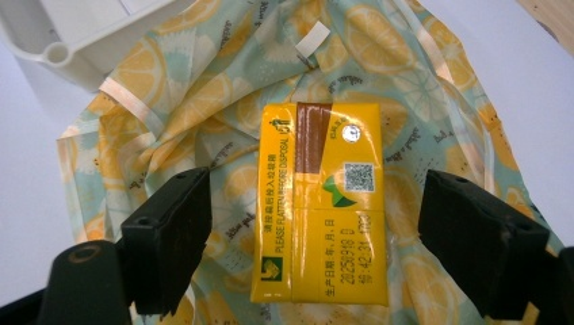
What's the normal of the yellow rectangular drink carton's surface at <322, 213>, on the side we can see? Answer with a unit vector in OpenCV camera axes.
[-0.01, -0.26, -0.97]
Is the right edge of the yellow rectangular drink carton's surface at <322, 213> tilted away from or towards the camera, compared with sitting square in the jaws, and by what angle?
towards by 1 deg
